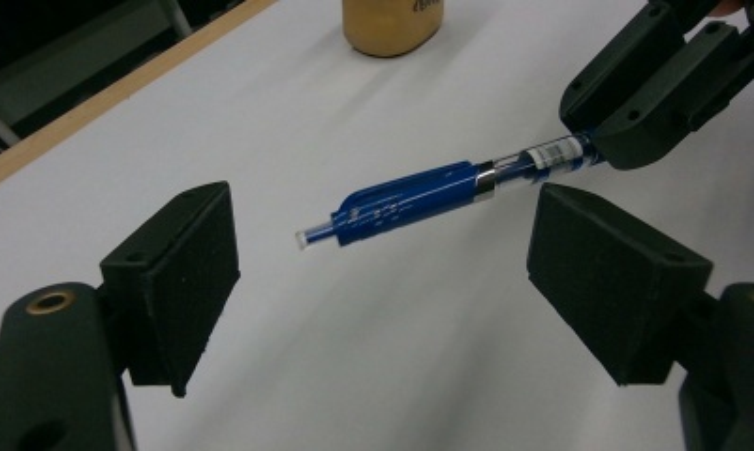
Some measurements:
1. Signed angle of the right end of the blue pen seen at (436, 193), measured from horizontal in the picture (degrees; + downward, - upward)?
-17
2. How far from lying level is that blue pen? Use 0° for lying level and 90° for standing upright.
6 degrees
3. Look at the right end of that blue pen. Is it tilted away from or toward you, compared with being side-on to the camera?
away
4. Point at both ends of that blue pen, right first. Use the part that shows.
(598, 144) and (296, 235)
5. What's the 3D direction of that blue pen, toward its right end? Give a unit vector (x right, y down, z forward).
(0.94, -0.29, 0.19)
